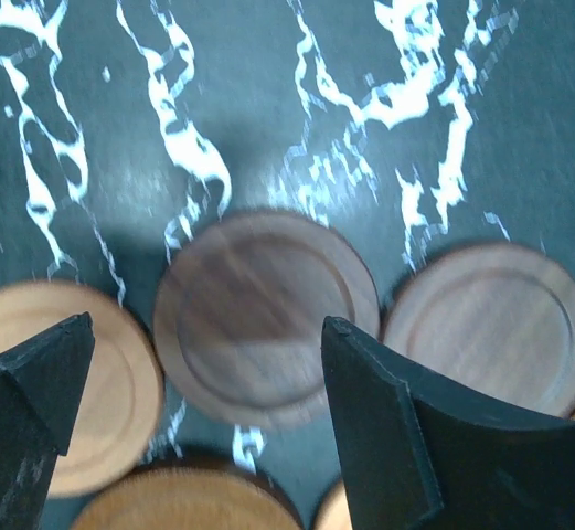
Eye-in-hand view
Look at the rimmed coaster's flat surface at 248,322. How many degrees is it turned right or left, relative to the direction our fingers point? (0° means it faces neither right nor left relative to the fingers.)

right by 1 degree

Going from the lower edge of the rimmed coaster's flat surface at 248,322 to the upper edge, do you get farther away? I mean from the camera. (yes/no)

no

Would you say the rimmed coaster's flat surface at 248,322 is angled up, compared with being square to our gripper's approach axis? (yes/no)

yes

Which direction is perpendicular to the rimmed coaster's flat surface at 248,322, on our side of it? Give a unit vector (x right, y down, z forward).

(0.15, 0.13, -0.98)

